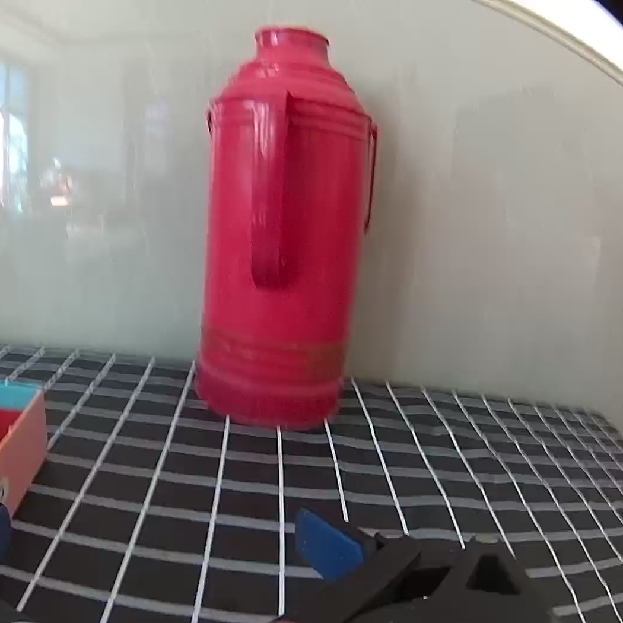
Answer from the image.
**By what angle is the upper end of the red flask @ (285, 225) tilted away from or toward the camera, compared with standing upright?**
1° toward

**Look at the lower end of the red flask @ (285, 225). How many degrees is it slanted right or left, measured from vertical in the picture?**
6° left

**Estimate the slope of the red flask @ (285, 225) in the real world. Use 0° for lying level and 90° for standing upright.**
88°

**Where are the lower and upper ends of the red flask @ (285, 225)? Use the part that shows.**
(256, 424) and (297, 28)

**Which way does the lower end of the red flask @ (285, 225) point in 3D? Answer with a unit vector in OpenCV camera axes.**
(-0.18, 0.95, 0.27)

